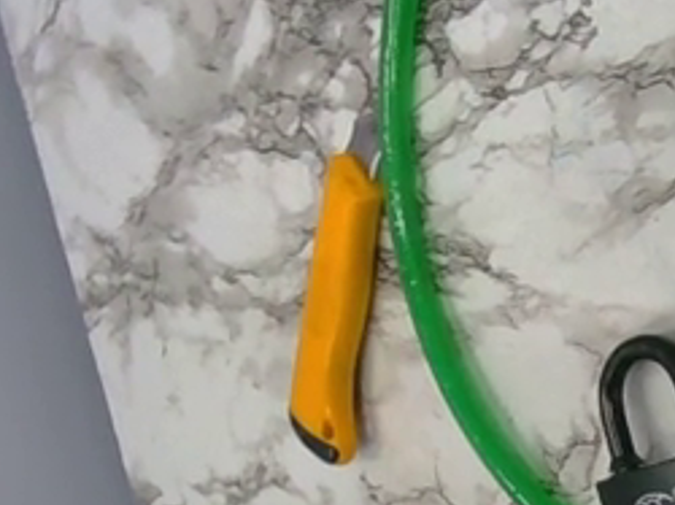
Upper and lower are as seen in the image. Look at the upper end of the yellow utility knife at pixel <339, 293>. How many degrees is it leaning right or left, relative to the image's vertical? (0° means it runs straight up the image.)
right by 8°
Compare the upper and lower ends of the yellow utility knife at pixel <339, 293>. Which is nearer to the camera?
upper
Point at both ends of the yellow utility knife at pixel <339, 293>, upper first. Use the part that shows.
<363, 116> and <316, 461>
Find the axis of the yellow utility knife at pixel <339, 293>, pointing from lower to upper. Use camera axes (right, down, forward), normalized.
x=0.15, y=-0.95, z=-0.26
